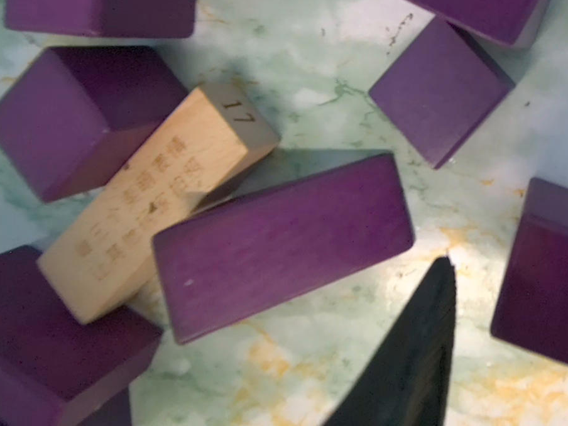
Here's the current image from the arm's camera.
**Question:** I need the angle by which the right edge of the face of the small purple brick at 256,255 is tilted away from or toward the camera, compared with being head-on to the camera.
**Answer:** Toward the camera by 20 degrees.

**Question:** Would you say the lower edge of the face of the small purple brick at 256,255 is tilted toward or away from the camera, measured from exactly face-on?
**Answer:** Away from the camera.

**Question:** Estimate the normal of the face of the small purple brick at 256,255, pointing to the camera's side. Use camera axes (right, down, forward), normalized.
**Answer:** [-0.29, 0.23, -0.93]

